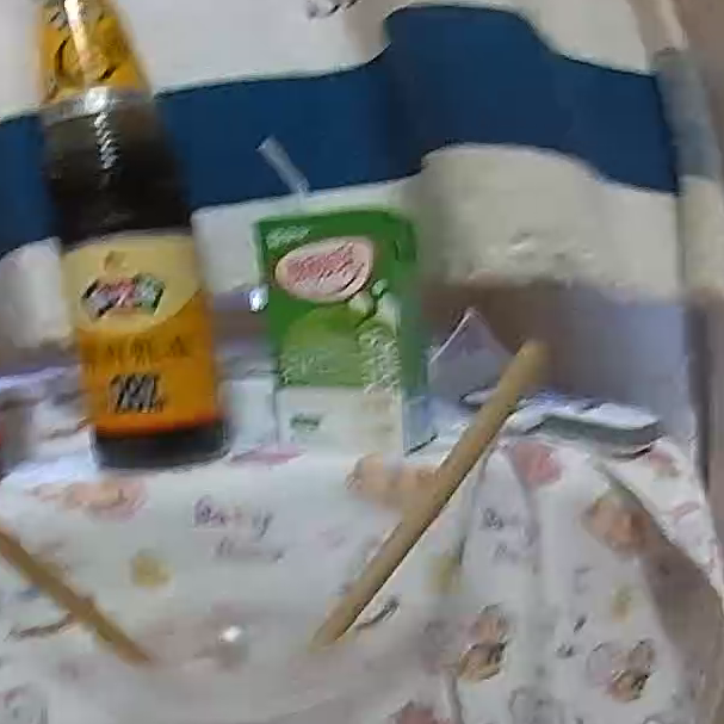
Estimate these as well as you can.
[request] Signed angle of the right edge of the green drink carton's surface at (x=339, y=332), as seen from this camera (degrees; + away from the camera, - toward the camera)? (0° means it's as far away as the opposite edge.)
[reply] -23
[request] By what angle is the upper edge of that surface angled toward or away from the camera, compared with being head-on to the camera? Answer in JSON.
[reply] {"direction": "toward", "degrees": 1}
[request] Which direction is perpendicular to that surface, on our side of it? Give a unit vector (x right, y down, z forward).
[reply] [-0.36, 0.05, -0.93]
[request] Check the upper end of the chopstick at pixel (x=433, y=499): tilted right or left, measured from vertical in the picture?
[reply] right
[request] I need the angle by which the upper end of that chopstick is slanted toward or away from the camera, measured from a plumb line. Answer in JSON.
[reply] {"direction": "away", "degrees": 7}
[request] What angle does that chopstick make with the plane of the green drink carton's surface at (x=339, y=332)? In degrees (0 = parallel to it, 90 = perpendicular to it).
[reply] 15 degrees
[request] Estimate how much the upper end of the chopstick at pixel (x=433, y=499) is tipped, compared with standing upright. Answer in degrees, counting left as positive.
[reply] -37
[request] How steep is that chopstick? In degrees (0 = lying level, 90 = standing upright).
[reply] 52 degrees
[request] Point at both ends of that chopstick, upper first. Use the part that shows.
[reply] (x=541, y=344) and (x=316, y=650)
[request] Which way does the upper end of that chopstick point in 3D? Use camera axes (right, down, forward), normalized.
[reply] [0.56, -0.83, 0.02]
